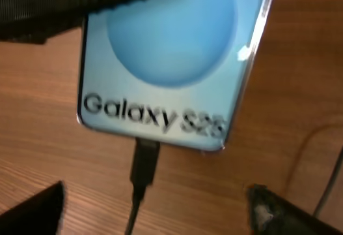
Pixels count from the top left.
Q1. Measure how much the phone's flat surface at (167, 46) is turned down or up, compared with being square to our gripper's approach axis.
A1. 10° up

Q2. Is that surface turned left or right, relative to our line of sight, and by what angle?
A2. 3° left

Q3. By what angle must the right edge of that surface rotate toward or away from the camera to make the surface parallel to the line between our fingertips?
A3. Turn it 5° away from the camera

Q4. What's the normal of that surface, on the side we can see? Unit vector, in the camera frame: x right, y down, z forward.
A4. [-0.03, 0.25, -0.97]

